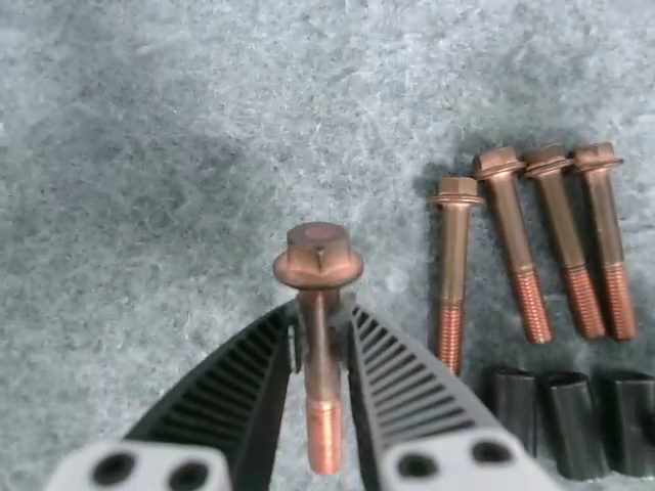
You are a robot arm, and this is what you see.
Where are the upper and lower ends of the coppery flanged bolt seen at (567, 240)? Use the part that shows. (541, 147) and (594, 337)
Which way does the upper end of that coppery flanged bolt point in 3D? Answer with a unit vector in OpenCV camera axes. x=-0.26, y=-0.96, z=0.00
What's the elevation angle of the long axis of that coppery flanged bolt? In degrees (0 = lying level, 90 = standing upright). 6 degrees.
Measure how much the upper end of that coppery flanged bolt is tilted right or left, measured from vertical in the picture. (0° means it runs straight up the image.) 15 degrees left.
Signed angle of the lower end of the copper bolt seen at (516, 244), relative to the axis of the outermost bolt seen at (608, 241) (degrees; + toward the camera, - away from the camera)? -1
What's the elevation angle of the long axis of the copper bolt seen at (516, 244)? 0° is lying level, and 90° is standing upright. 6 degrees.
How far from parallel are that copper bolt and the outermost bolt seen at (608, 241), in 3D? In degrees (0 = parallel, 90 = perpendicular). 3 degrees.
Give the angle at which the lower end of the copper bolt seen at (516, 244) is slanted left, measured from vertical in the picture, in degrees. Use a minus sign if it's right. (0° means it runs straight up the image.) -14
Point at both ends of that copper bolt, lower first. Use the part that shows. (540, 343) and (493, 149)
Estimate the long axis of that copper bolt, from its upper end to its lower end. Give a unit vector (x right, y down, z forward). x=0.23, y=0.97, z=-0.01
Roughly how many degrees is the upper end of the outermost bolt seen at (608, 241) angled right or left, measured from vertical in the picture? 10 degrees left.
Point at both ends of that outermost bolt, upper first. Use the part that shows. (591, 145) and (626, 340)
